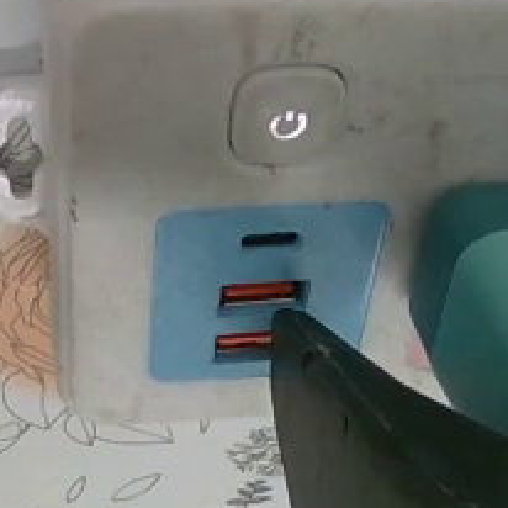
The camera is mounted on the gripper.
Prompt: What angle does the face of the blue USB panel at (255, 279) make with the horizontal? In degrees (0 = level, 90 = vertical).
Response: 1°.

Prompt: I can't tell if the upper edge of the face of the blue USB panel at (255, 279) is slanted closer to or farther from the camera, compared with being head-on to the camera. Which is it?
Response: Closer.

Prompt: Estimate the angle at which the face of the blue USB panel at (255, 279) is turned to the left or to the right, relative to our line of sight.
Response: Right by 16°.

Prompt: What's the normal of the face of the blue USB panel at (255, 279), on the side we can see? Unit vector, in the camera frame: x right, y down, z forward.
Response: (0.21, 0.63, -0.74)

